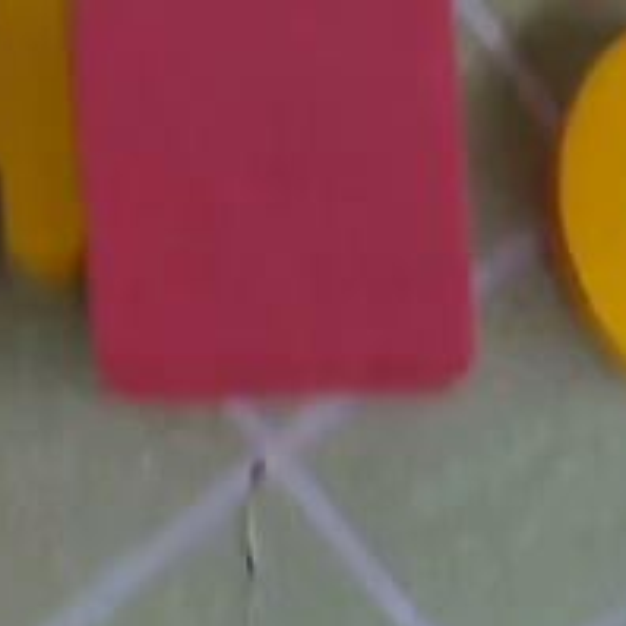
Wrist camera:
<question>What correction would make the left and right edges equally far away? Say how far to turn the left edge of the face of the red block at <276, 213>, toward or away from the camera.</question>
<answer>Turn it toward the camera by 1°.</answer>
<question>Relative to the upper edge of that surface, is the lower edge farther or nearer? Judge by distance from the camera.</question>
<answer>Nearer.</answer>
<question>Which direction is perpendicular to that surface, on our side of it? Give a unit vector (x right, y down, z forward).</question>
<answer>[0.01, -0.19, -0.98]</answer>
